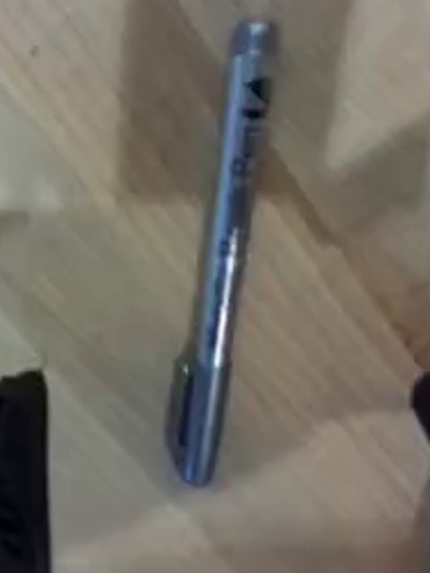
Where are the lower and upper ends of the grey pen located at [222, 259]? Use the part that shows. [188, 483] and [258, 21]
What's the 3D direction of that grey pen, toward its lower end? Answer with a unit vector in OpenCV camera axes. (-0.13, 0.93, 0.34)
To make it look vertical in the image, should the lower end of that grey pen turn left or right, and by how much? turn it right by 9°
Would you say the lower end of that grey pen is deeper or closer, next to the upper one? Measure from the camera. deeper
